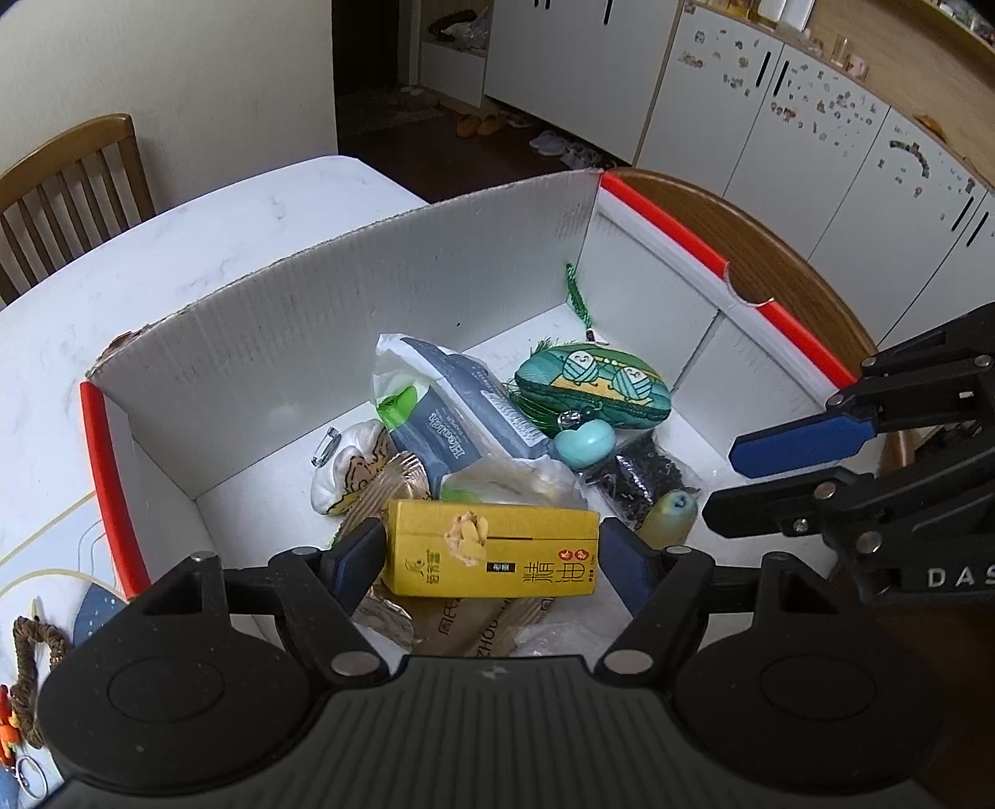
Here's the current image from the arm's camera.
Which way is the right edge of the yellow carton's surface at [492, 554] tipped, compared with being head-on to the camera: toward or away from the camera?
away from the camera
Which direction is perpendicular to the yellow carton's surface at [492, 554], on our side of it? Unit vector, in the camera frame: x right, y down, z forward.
(0.21, -0.29, -0.93)
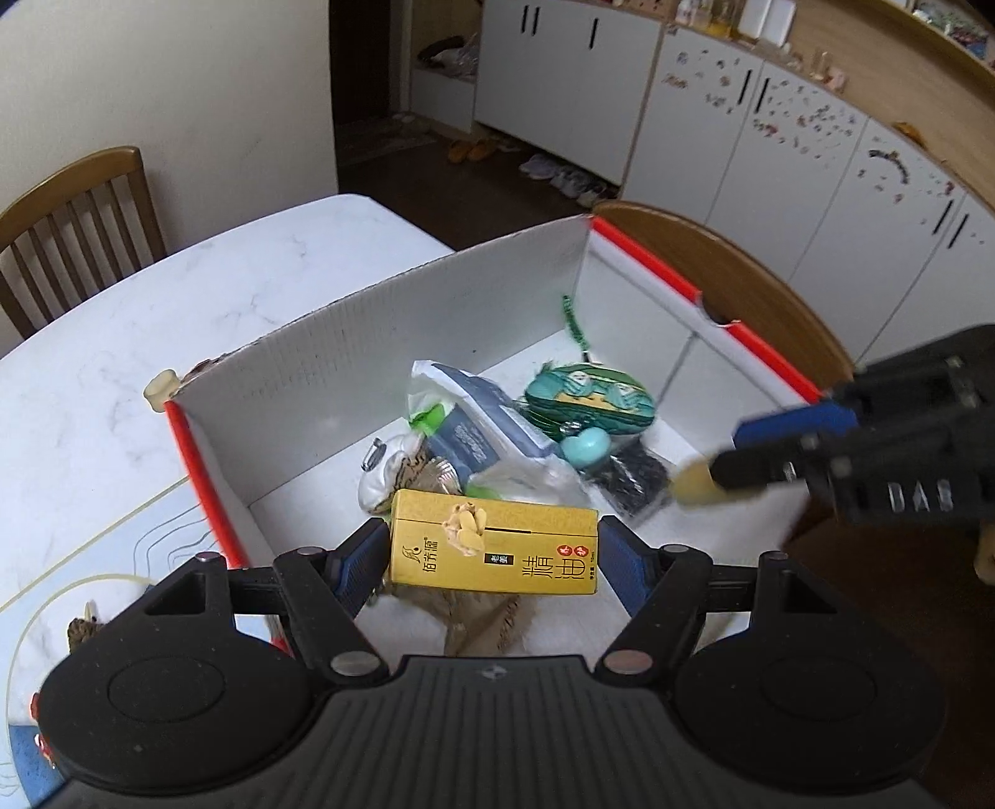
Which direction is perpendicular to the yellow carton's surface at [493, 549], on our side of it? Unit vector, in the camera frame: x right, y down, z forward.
(0.19, -0.41, -0.89)
